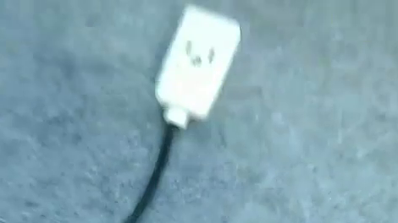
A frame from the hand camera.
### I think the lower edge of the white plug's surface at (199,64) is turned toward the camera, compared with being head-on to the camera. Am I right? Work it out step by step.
Normal (right, down, forward): x=-0.02, y=-0.22, z=-0.97
Result: yes

